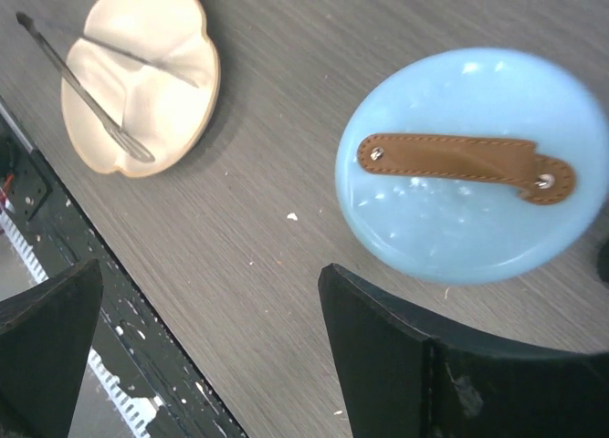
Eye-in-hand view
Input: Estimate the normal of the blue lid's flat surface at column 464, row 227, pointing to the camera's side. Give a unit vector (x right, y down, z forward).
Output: (-0.29, 0.03, -0.96)
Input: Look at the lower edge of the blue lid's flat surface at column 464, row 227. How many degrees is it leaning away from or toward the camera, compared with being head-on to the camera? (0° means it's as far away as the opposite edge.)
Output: away by 3°
